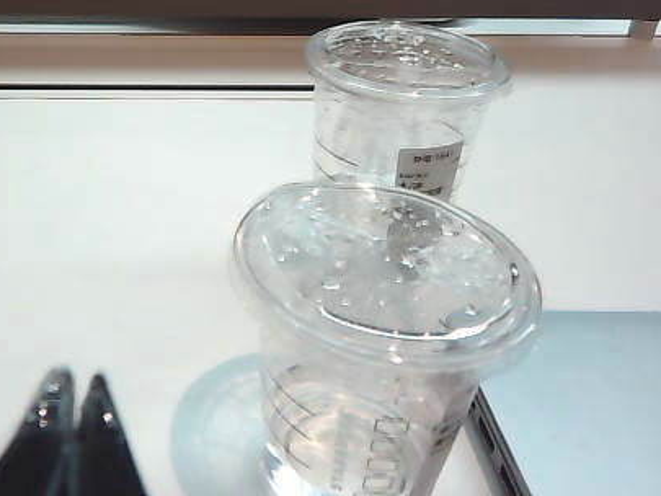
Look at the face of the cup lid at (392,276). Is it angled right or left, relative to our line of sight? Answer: right
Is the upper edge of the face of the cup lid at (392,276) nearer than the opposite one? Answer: no
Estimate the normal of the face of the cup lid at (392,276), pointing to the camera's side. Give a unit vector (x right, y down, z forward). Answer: (0.14, -0.79, -0.60)
